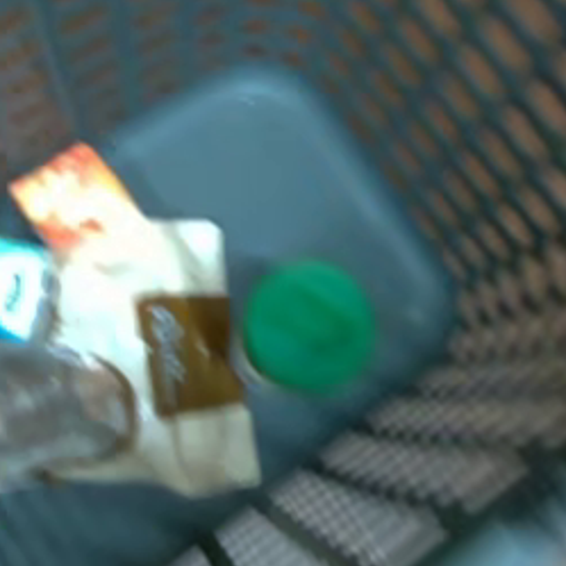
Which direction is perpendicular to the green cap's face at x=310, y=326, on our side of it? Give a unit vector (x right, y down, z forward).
[0.15, -0.25, -0.96]

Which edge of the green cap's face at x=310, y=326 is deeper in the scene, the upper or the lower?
Upper

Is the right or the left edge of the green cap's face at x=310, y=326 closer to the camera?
Left

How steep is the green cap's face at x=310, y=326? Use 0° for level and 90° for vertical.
6°

